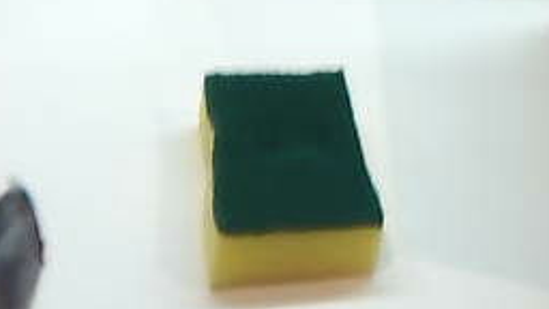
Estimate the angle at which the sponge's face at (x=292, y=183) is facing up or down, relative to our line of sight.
47 deg up

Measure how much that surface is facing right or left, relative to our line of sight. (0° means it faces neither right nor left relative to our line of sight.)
9 deg right

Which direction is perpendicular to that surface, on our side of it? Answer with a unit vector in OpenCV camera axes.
(0.10, -0.75, -0.66)

